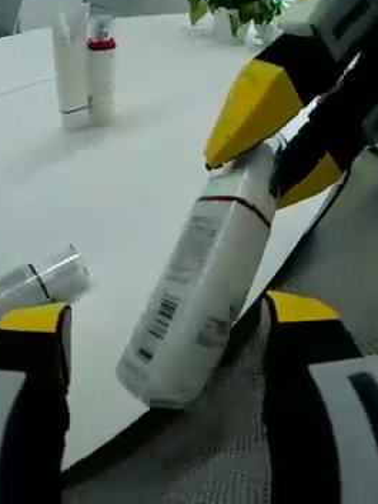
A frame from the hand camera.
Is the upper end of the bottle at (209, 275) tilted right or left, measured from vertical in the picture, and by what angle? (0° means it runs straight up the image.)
right by 23 degrees
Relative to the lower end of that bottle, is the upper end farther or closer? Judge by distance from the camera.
farther
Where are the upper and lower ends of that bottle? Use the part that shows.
(261, 138) and (145, 404)
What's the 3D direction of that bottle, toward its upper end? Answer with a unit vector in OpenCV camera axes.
x=0.40, y=-0.90, z=0.19
